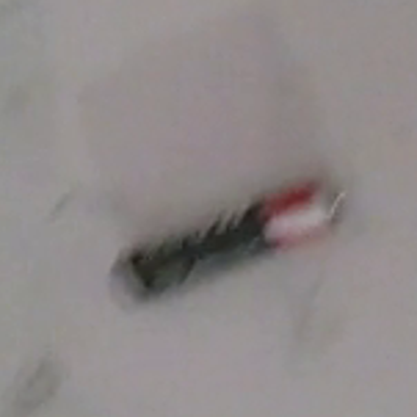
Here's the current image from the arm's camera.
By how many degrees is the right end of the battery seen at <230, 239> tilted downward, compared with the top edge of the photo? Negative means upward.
-21
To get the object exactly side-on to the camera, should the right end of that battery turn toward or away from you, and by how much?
Turn it 18° away from me.
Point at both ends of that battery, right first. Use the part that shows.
<341, 195> and <118, 283>
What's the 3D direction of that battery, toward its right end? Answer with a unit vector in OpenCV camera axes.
[0.88, -0.36, -0.31]
